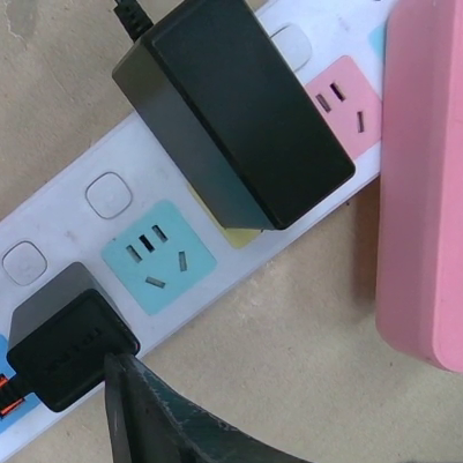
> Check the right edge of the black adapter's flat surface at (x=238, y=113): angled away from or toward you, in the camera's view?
away from me
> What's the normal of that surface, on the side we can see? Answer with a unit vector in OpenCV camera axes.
x=0.33, y=0.07, z=-0.94
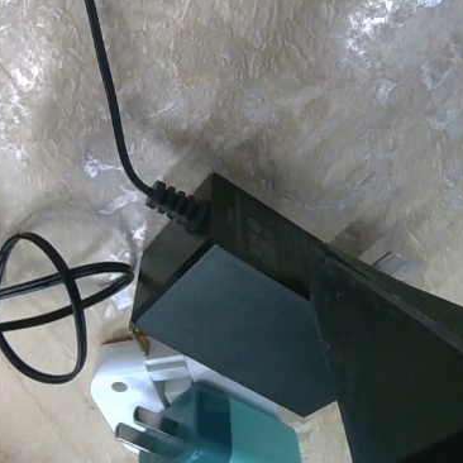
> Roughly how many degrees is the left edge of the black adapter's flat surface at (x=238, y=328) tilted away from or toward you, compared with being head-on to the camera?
away from me by 1°
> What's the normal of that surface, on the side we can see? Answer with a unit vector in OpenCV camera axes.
x=-0.01, y=0.63, z=-0.78
